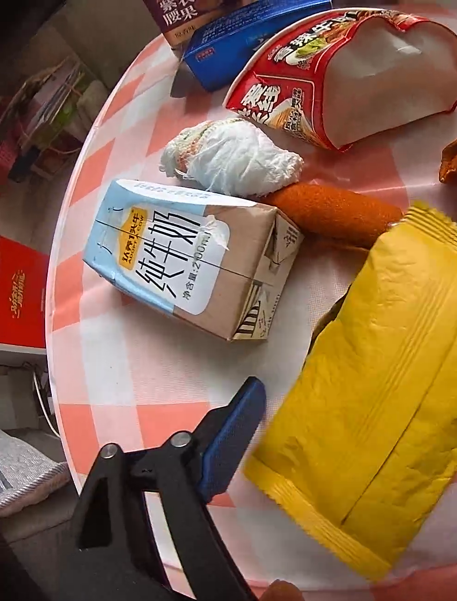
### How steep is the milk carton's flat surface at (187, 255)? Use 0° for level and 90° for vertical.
7 deg

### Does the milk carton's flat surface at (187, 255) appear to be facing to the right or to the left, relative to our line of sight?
to the left

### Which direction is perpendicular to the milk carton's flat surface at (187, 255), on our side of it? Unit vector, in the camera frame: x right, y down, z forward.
x=-0.55, y=-0.07, z=-0.83

